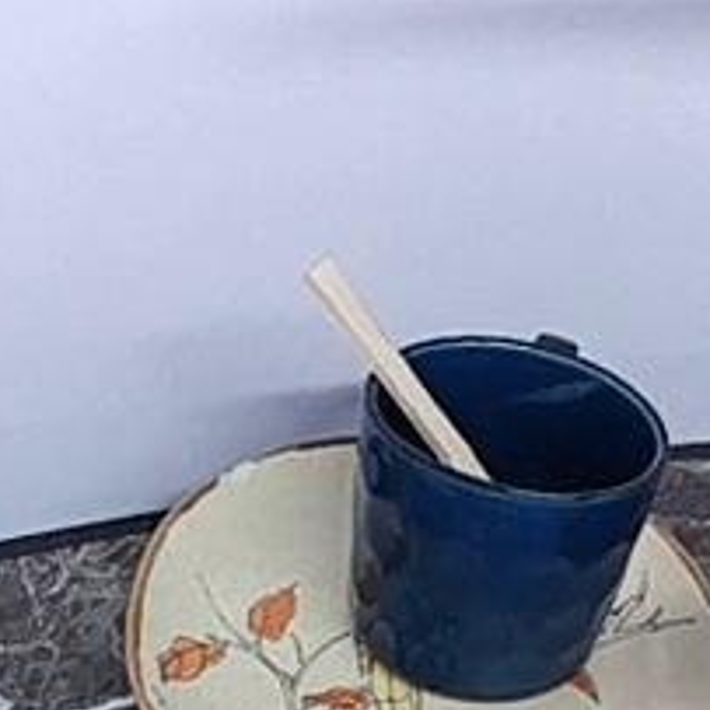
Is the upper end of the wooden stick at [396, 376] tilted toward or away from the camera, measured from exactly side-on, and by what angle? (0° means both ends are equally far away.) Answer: Toward the camera by 11°
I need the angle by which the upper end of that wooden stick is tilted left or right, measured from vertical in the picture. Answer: Left by 37°
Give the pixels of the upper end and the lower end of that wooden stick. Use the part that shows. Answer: [313, 266] and [478, 487]
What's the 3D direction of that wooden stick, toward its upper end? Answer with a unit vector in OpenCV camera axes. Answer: (-0.59, -0.79, -0.15)
